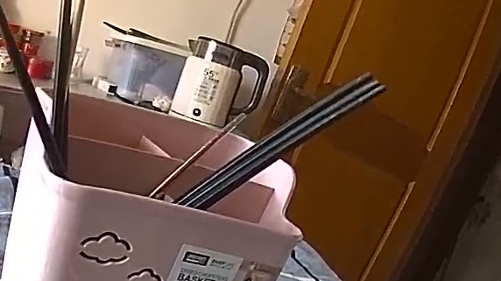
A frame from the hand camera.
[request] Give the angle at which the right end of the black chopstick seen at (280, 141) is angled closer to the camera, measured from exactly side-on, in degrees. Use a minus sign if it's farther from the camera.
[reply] -5
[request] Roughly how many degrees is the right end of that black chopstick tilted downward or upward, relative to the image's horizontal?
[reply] Up by 35°.
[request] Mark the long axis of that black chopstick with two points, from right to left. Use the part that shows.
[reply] (377, 77) and (184, 211)
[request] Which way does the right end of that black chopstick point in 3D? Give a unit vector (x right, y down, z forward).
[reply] (0.79, -0.61, 0.04)
